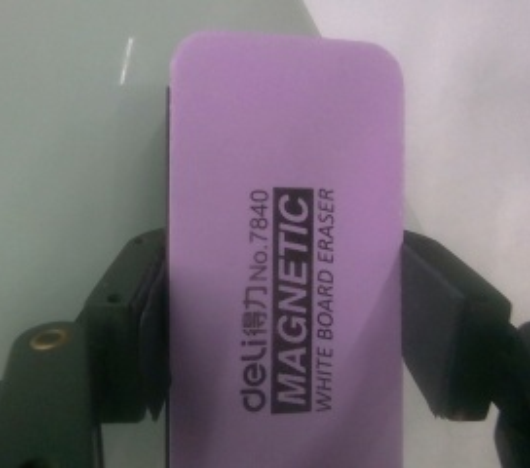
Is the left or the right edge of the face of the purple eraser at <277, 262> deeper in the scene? Right
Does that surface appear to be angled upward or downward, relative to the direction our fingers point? Up
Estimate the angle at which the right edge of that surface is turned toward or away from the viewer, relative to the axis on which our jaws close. Away by 6°
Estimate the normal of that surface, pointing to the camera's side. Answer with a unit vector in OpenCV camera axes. (0.17, -0.03, -0.98)
